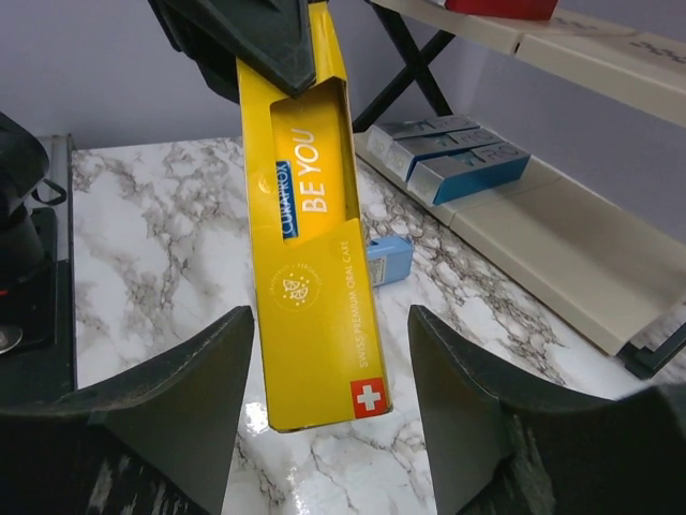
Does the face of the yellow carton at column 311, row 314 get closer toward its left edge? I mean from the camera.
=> No
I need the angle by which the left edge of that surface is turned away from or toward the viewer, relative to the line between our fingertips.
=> Away by 7 degrees
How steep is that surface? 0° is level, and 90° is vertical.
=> 35 degrees
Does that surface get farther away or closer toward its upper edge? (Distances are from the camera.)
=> Farther away
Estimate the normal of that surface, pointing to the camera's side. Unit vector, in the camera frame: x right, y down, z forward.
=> x=-0.13, y=-0.31, z=-0.94
